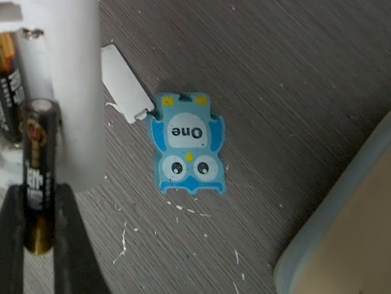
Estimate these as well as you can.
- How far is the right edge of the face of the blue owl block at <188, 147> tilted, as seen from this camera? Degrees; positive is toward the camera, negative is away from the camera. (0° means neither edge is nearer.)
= -19
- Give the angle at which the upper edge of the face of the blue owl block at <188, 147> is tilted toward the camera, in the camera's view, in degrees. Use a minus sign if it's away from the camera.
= 12
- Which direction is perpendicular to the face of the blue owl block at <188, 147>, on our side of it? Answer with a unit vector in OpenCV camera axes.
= [0.33, 0.20, -0.92]
